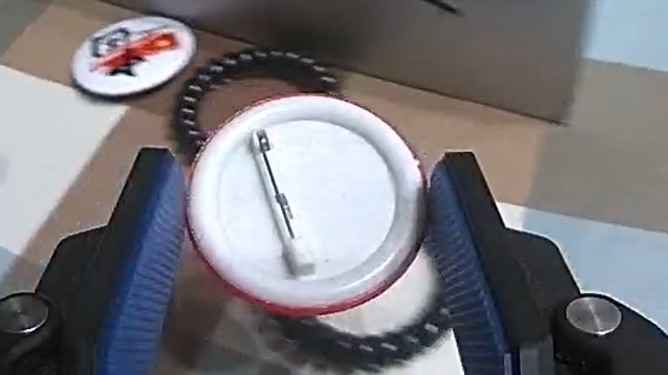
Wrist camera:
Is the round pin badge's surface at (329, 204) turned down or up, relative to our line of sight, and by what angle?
20 degrees up.
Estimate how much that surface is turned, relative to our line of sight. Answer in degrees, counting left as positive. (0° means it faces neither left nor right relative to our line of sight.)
0
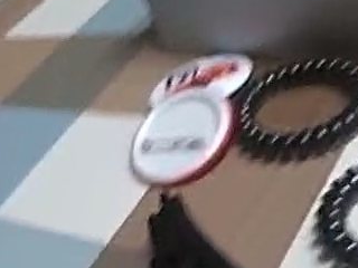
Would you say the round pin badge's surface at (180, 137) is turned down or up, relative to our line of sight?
Up.
